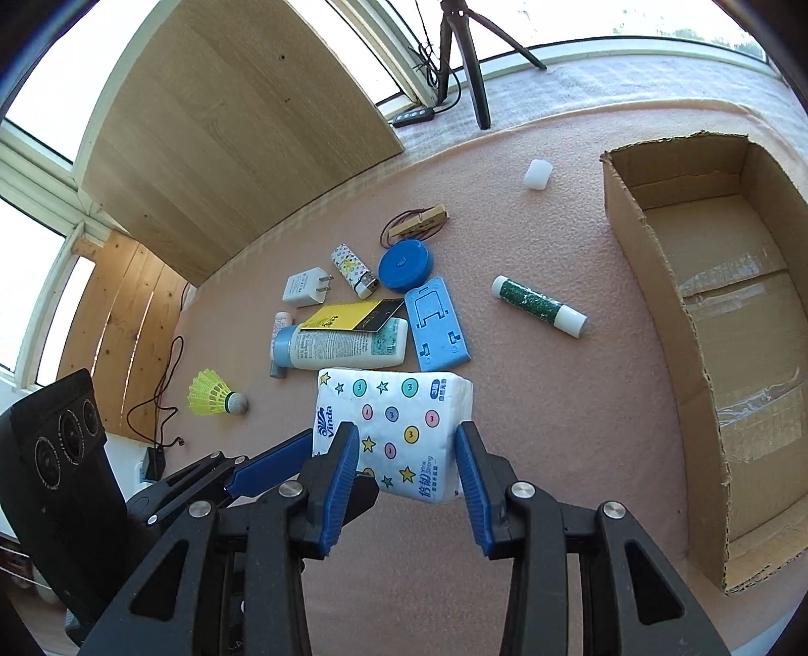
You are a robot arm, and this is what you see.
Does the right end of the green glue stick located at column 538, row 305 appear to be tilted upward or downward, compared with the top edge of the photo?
Downward.
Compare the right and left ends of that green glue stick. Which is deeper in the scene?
The left end.
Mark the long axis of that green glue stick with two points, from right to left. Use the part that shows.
column 583, row 329 and column 493, row 282
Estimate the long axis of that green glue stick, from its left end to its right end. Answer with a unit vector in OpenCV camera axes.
x=0.67, y=0.45, z=-0.59
